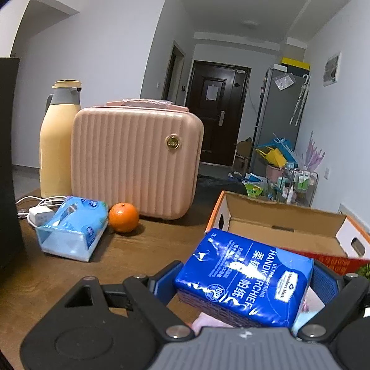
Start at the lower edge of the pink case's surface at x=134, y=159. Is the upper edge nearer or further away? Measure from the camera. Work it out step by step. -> Normal (right, down, forward): x=-0.16, y=0.27, z=-0.95
Result: Nearer.
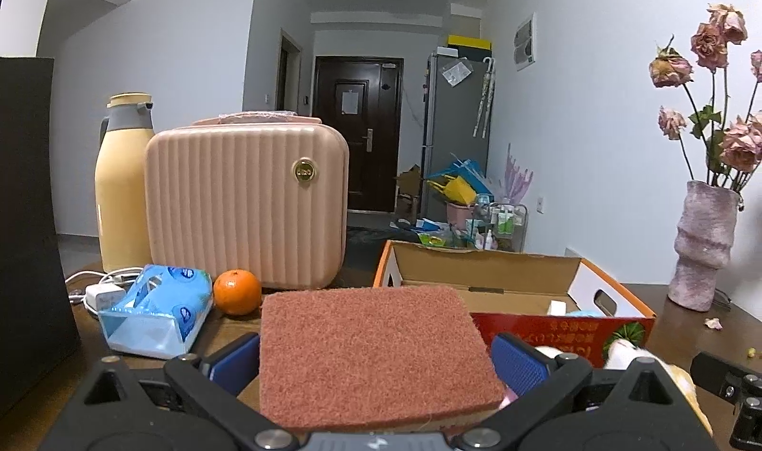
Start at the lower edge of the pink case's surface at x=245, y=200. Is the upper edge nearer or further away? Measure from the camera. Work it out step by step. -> Normal (right, down, forward): x=0.02, y=0.23, z=-0.97
Result: Nearer.
